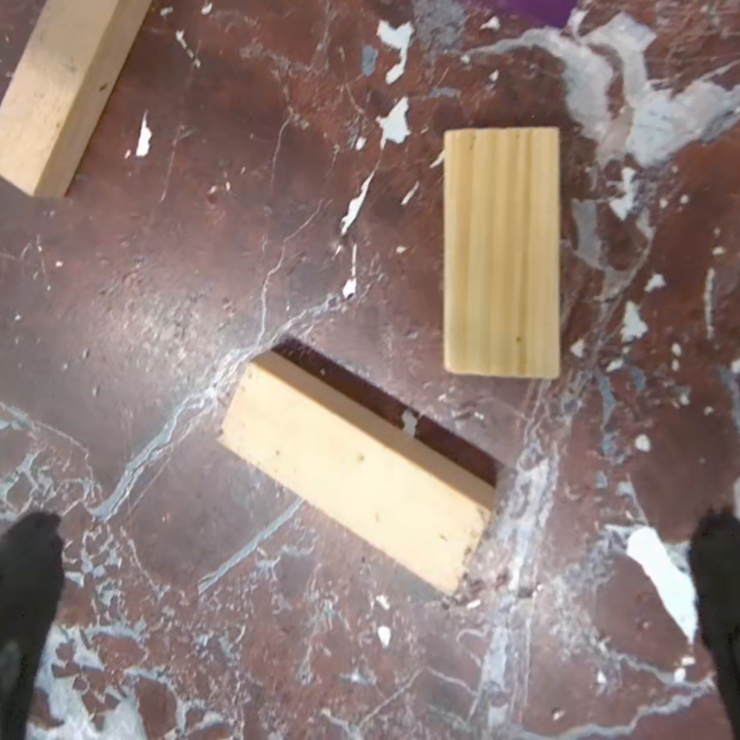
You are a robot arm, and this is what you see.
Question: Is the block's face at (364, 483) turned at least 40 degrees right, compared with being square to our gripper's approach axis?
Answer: no

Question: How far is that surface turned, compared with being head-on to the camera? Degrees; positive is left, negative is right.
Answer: 15

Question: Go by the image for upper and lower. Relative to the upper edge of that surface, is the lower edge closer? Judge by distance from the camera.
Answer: no

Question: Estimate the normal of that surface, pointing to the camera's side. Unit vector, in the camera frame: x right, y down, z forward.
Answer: [-0.23, 0.21, -0.95]

